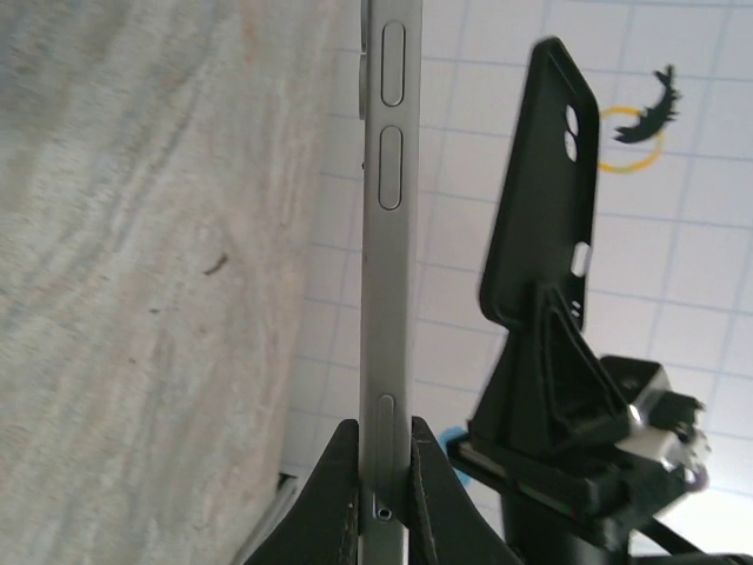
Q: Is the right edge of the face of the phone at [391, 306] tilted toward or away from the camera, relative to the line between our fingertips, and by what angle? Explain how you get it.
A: Normal (right, down, forward): x=0.00, y=0.06, z=-1.00
Line between the fingertips: x=1.00, y=-0.01, z=-0.01
Result: 0 degrees
